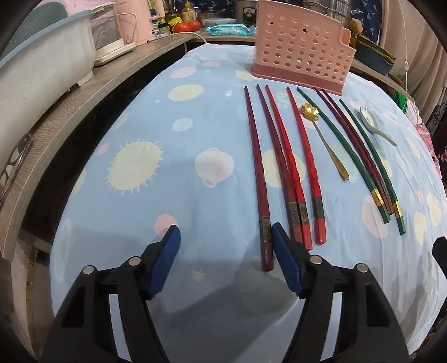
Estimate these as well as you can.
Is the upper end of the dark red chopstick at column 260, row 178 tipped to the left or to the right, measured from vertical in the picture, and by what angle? left by 7°
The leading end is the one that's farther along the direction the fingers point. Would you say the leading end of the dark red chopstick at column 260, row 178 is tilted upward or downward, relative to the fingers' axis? up
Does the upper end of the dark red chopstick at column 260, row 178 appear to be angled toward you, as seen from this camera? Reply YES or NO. NO
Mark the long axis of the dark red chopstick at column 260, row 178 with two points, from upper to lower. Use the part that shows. column 245, row 86 and column 267, row 271
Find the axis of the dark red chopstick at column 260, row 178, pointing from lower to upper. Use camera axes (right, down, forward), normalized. [0.01, -0.85, 0.52]
